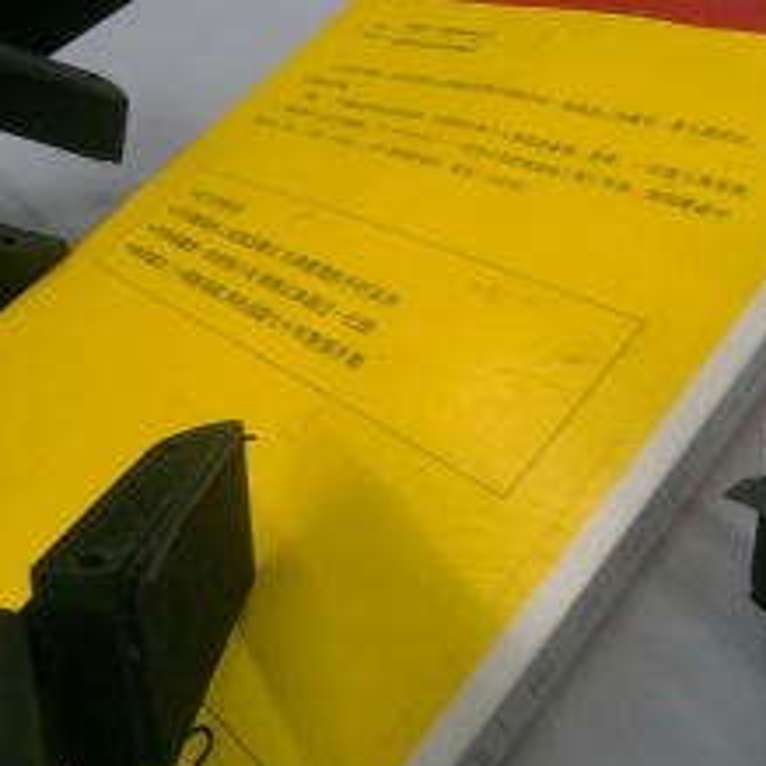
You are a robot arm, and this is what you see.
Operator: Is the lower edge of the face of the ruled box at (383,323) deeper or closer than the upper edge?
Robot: Closer.
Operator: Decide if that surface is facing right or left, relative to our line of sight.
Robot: Left.
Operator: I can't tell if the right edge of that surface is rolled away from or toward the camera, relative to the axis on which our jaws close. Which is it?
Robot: Toward.
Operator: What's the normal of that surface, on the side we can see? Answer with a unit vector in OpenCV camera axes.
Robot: x=-0.32, y=-0.57, z=-0.76
